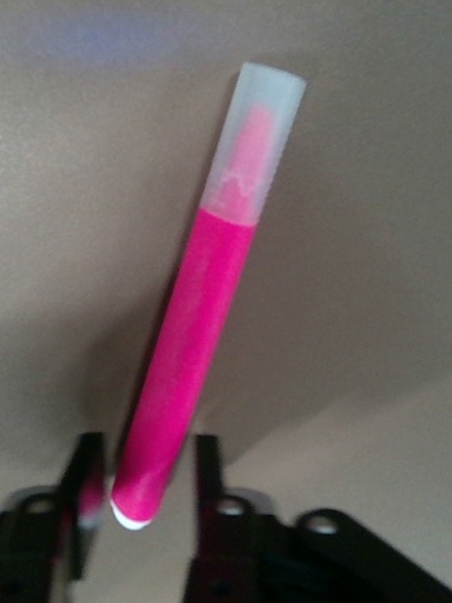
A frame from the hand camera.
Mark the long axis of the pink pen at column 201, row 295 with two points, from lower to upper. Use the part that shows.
column 126, row 527 and column 273, row 68

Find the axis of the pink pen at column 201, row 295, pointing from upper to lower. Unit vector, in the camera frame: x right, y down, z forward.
[-0.31, 0.91, 0.27]

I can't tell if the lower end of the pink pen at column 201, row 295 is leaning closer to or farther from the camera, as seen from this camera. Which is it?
Farther.

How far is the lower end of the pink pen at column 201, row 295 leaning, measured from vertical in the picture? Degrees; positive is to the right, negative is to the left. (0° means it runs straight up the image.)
-18

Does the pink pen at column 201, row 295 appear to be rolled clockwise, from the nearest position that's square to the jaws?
Yes.

